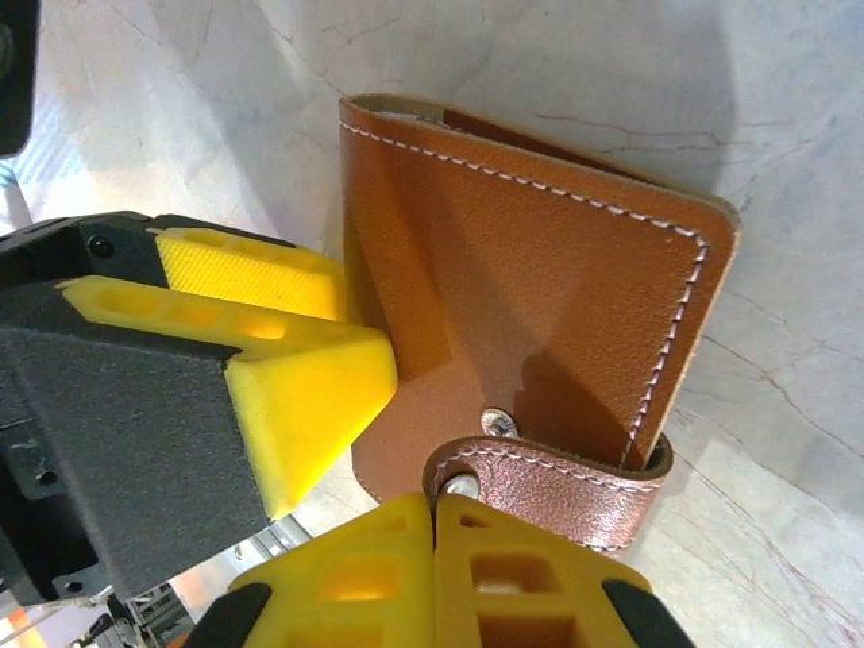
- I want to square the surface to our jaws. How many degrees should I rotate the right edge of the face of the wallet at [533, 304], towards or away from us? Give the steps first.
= Normal (right, down, forward): (-0.62, 0.37, -0.69)
Line between the fingertips: (1.00, -0.01, 0.00)
Result: Turn it away from us by 39 degrees.
